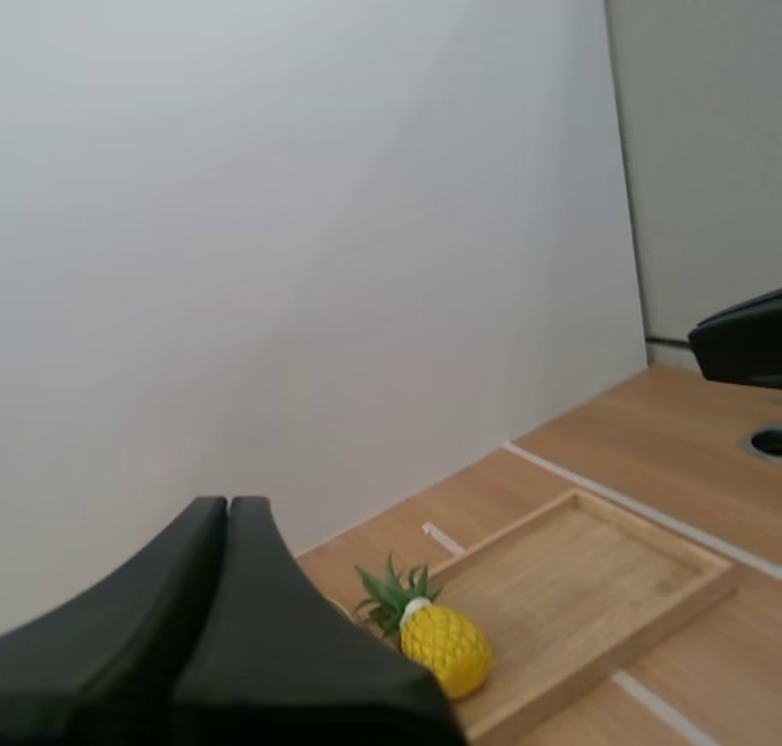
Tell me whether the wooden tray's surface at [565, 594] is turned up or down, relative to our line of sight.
up
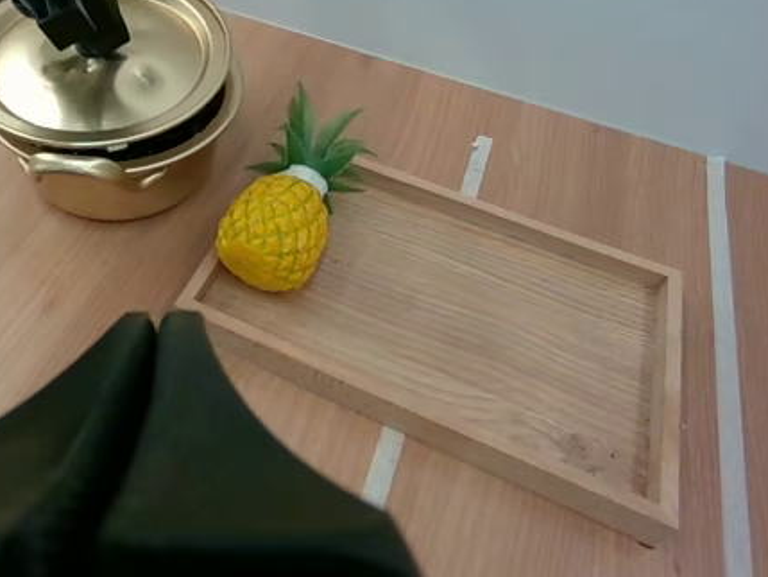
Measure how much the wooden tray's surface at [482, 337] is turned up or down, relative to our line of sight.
up by 32 degrees
